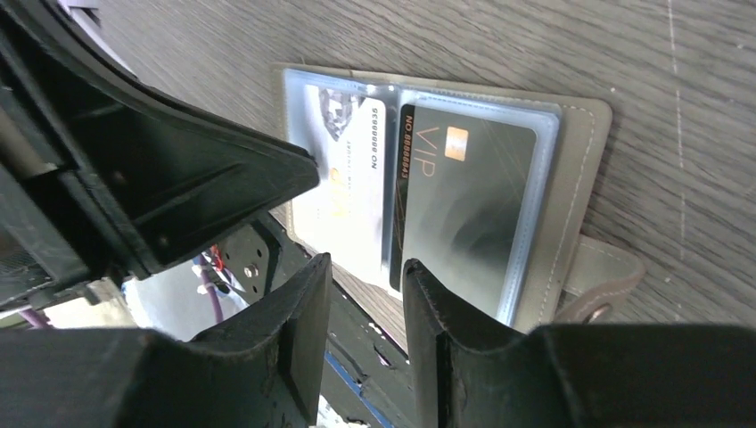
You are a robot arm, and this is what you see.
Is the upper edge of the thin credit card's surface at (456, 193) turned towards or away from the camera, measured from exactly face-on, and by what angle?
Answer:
17° towards
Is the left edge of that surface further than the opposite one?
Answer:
Yes
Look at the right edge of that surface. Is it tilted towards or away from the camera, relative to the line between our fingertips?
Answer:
Towards
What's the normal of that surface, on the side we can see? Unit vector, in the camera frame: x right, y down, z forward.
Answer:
[-0.65, 0.29, -0.70]
